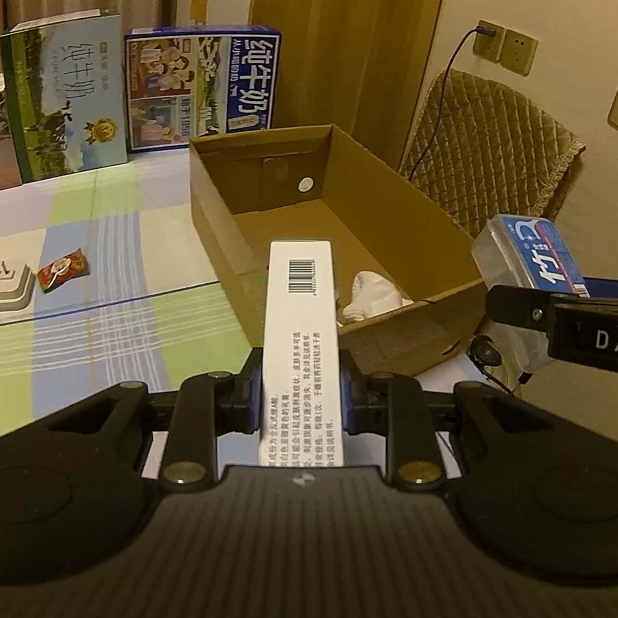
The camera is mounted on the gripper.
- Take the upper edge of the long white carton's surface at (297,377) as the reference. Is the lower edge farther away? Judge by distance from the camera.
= no
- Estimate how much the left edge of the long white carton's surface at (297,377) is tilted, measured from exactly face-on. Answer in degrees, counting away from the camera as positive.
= 0
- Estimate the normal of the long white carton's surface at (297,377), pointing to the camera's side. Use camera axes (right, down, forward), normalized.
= (0.02, -0.56, -0.83)
